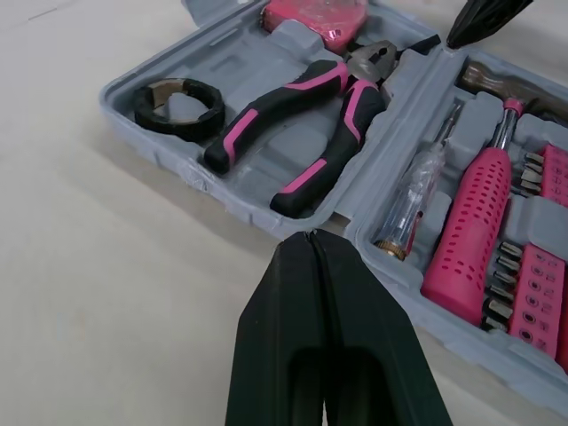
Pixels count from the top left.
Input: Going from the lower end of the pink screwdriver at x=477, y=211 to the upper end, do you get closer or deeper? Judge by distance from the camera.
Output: deeper
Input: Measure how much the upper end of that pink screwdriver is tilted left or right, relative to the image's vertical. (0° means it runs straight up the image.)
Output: 19 deg right
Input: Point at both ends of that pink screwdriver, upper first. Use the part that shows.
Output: x=514, y=99 and x=442, y=312
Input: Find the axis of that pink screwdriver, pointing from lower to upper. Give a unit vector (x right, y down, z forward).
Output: x=0.53, y=-0.64, z=0.55
